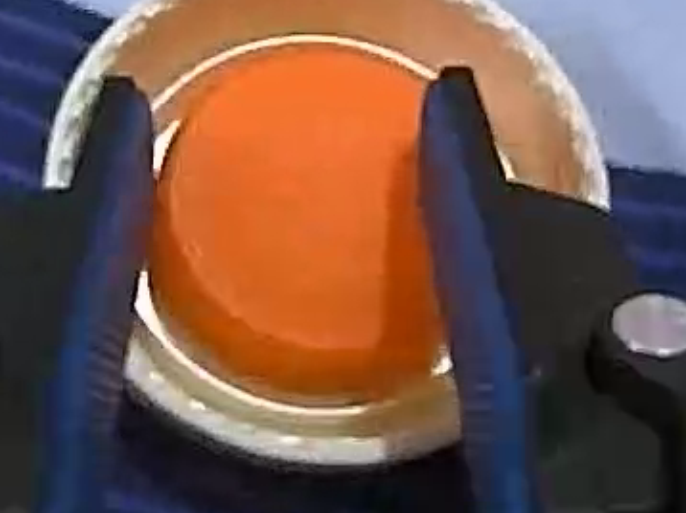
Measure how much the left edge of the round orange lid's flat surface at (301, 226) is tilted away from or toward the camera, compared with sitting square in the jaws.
0°.
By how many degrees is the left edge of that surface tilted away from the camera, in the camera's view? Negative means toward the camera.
-1
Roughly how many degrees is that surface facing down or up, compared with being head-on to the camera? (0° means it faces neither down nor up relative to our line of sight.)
Up by 17°.
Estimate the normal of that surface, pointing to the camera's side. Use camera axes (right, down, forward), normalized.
[0.05, -0.27, -0.96]
